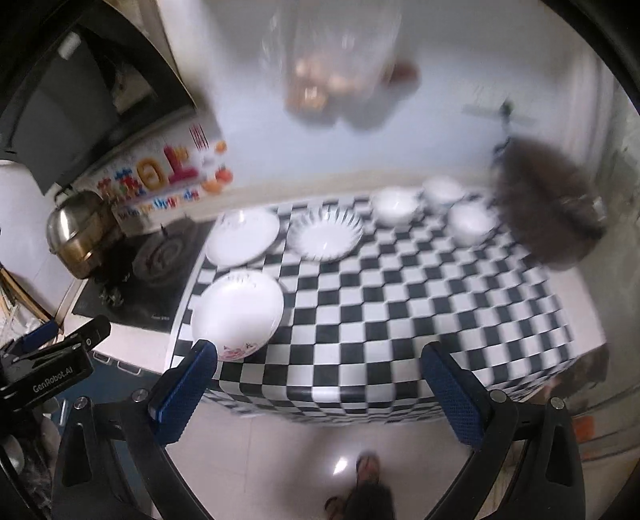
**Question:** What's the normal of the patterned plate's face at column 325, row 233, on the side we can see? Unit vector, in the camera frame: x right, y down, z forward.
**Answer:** (-0.17, -0.64, -0.75)

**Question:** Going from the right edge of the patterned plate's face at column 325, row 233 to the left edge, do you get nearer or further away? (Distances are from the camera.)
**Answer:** Further away.

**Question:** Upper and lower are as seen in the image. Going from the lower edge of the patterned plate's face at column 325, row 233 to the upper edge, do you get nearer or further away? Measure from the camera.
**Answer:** Further away.

